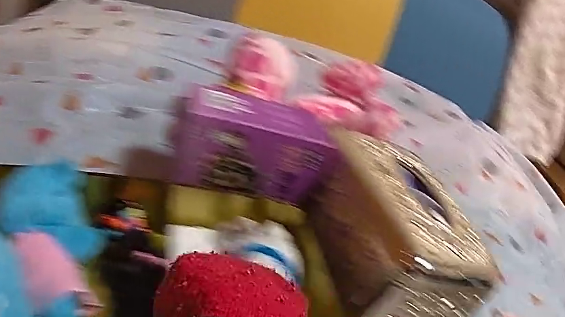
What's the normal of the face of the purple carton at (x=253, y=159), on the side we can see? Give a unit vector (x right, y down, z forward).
x=0.21, y=0.48, z=-0.85
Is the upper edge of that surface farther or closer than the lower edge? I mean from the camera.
Closer
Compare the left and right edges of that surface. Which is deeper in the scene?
Right
